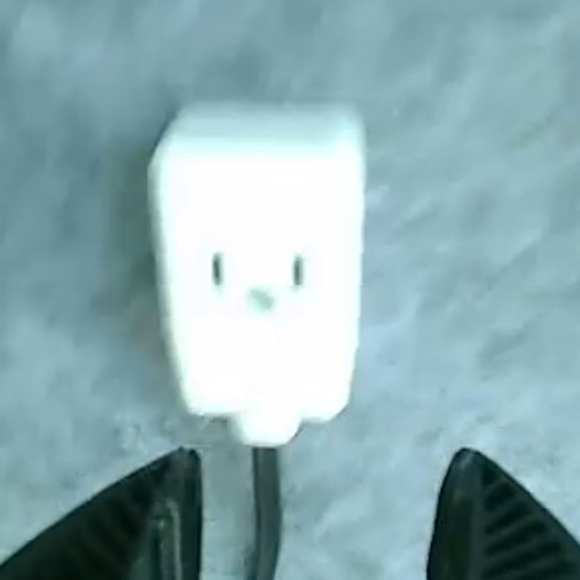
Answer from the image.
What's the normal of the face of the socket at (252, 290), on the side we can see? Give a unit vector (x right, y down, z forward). (-0.02, 0.52, -0.86)
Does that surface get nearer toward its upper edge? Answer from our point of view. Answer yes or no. yes
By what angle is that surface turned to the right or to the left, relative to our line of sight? 4° left
